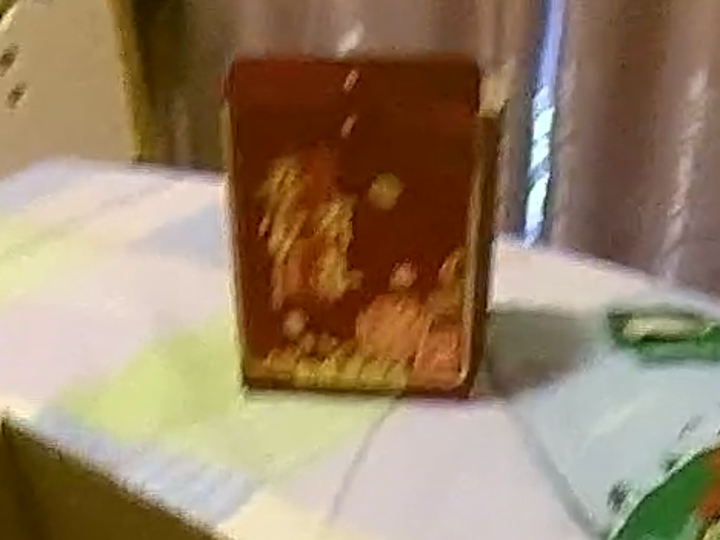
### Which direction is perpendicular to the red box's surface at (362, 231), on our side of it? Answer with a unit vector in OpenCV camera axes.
[-0.24, 0.37, -0.90]

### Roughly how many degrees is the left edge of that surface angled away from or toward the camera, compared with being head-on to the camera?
15° away

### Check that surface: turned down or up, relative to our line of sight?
down

